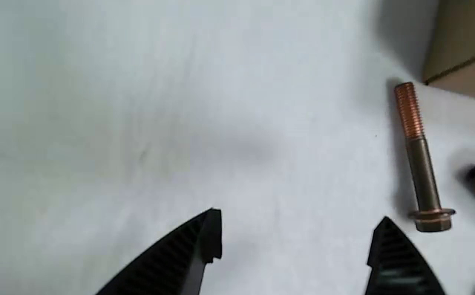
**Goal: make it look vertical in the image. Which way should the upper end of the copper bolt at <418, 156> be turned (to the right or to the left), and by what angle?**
Turn it right by 12 degrees

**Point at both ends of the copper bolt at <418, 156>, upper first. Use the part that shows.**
<402, 83> and <435, 232>

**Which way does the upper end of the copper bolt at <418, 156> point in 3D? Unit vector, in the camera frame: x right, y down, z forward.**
[-0.17, -0.97, 0.16]

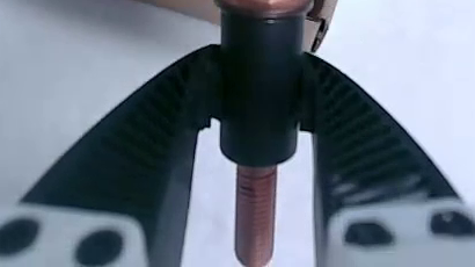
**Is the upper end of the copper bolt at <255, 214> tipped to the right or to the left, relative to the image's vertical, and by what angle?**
0 degrees

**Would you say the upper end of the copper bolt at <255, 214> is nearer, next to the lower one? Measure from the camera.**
Yes

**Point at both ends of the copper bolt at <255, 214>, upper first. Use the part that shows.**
<254, 166> and <255, 266>

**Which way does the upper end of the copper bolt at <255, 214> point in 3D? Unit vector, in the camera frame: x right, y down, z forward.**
[-0.03, -0.82, -0.58]

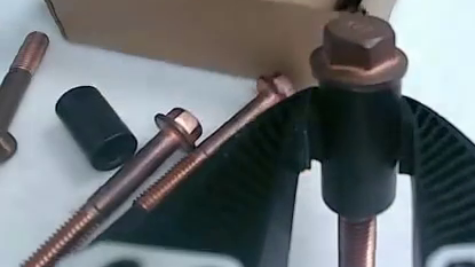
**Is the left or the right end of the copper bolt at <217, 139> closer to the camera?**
Left

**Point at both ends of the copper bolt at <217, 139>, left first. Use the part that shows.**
<139, 208> and <286, 77>

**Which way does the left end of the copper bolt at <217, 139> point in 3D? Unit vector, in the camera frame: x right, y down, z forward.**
[-0.70, 0.64, -0.31]

